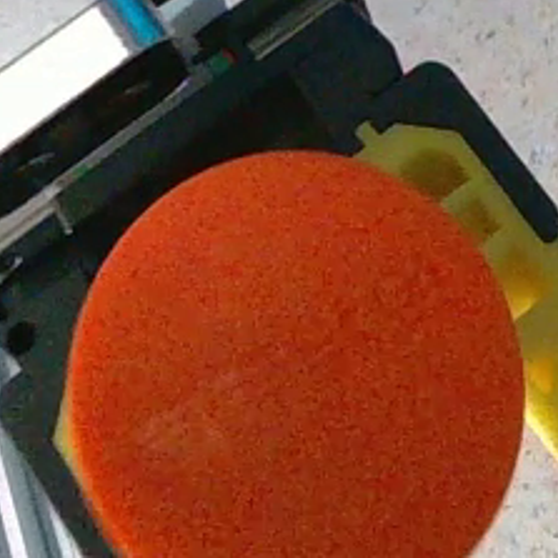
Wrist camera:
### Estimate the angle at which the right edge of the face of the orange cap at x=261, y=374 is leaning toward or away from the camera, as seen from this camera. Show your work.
Normal (right, down, forward): x=-0.06, y=-0.06, z=-1.00
Result: 4 degrees toward

